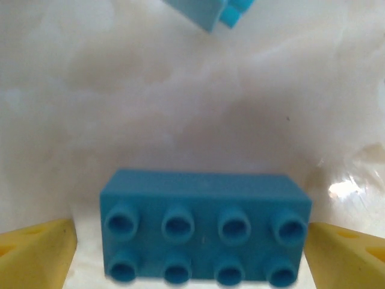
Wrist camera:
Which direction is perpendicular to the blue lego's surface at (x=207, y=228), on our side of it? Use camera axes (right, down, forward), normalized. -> [0.01, 0.24, -0.97]
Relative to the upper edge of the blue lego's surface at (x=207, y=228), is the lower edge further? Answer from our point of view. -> Yes.
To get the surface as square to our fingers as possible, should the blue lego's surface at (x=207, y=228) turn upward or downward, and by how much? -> Turn it downward by 12°.
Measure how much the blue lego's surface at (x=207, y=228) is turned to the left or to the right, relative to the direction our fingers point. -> 0°.
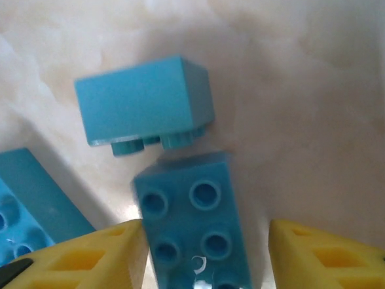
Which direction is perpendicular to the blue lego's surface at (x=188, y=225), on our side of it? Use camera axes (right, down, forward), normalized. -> [-0.15, 0.15, -0.98]
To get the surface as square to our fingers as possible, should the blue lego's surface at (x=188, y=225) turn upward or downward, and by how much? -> Turn it downward by 19°.
